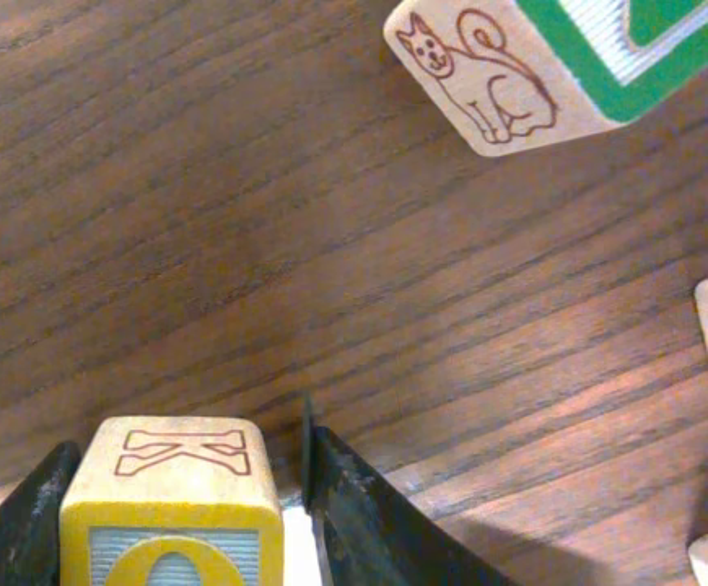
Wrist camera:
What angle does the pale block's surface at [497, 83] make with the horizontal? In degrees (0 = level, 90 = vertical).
90 degrees
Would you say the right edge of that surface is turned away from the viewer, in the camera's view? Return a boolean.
False
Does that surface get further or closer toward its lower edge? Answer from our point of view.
Further
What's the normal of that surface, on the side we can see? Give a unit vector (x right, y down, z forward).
[-0.75, 0.65, -0.13]
